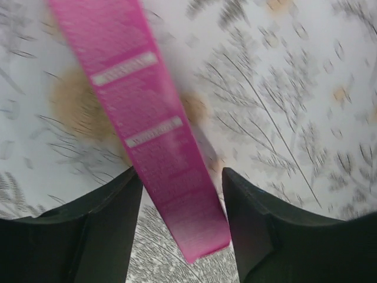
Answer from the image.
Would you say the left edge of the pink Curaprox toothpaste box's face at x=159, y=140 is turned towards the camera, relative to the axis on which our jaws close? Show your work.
Normal (right, down, forward): x=0.20, y=0.34, z=-0.92
Line between the fingertips: x=1.00, y=0.00, z=0.02
Result: yes
